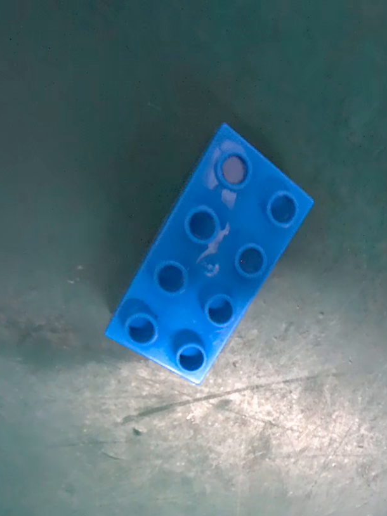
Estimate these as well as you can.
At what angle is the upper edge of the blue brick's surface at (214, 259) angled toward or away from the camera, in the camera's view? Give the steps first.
Normal (right, down, forward): (0.04, 0.14, -0.99)
Result: Toward by 8°.
